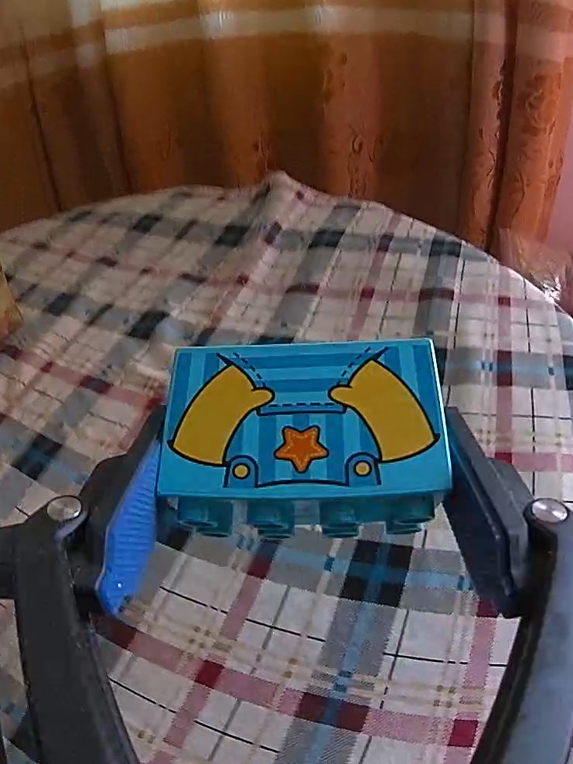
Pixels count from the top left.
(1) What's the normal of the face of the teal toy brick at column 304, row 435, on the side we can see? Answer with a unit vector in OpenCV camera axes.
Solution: x=-0.10, y=-0.46, z=-0.88
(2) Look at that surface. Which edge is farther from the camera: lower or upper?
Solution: Upper
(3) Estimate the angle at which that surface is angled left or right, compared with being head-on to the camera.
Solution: Left by 4 degrees
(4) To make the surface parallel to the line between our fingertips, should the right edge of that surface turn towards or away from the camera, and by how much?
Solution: Turn it away from the camera by 4 degrees
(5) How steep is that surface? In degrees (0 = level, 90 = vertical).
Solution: 16 degrees
